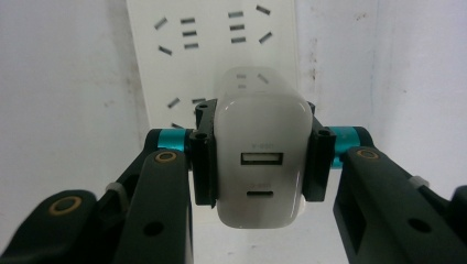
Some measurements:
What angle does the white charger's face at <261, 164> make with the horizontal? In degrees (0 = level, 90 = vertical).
10 degrees
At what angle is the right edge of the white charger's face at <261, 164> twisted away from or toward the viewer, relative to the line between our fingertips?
1 degree toward
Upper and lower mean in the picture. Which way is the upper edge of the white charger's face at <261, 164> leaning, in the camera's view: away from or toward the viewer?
Toward
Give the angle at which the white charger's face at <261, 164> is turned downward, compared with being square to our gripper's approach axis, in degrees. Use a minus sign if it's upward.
3
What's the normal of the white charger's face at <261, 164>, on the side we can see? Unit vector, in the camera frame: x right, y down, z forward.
x=-0.01, y=0.36, z=-0.93
